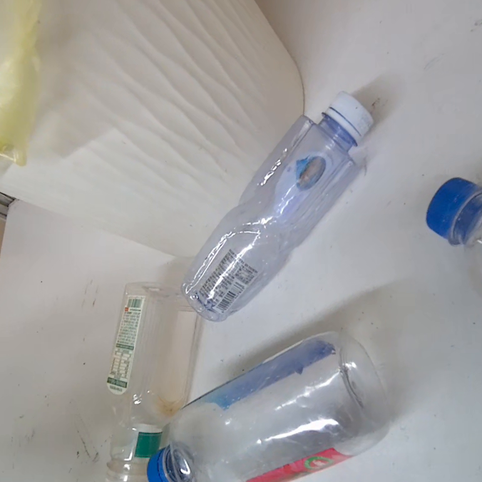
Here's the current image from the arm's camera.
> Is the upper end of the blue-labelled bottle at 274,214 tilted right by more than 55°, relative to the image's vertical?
no
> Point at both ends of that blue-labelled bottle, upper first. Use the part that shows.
360,104 and 198,312
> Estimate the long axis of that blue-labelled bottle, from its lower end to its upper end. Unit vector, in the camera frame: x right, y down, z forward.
x=0.64, y=-0.76, z=-0.13
